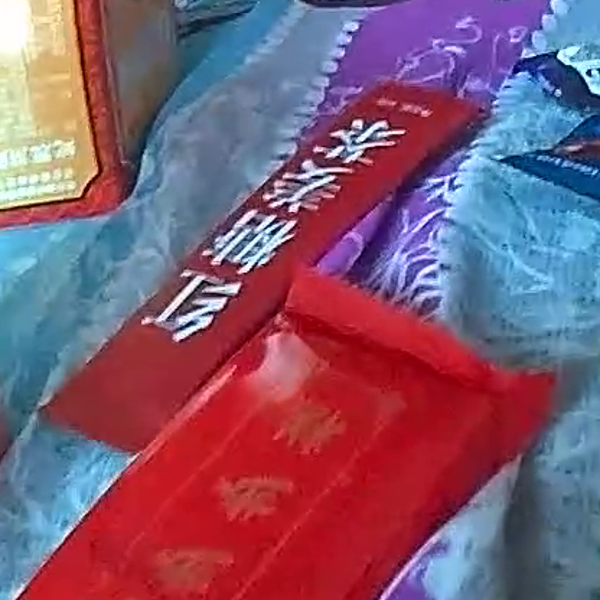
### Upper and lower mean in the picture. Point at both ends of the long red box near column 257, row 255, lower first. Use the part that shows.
column 83, row 456 and column 453, row 74

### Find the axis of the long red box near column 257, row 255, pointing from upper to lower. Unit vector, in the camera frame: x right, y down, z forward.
x=-0.56, y=0.62, z=-0.54

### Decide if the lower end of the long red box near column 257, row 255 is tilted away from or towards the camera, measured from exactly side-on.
Towards

